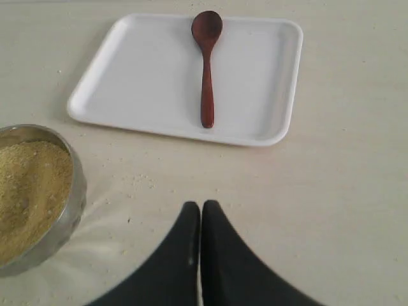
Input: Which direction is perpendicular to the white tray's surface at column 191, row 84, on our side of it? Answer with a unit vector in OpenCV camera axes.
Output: [-0.14, -0.49, -0.86]
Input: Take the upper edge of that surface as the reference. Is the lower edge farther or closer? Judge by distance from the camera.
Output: closer
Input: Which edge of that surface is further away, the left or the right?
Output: left
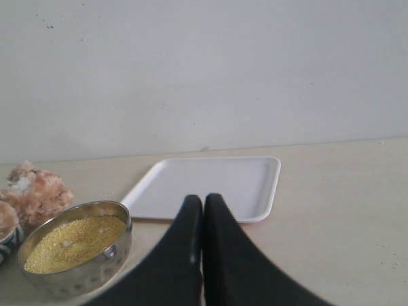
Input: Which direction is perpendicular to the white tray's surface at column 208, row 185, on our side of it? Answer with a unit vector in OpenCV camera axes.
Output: [-0.18, -0.89, -0.41]
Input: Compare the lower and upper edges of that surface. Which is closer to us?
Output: lower
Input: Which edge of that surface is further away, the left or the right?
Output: left
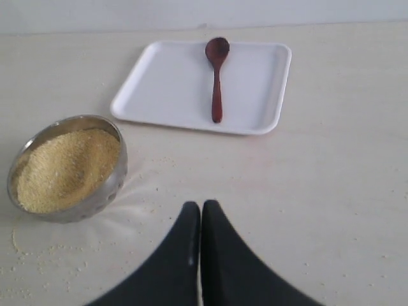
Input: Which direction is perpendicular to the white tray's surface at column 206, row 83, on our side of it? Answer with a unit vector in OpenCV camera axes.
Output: [-0.17, -0.59, -0.79]
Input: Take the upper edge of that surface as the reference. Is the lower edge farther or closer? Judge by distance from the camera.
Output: closer
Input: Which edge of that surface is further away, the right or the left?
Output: left
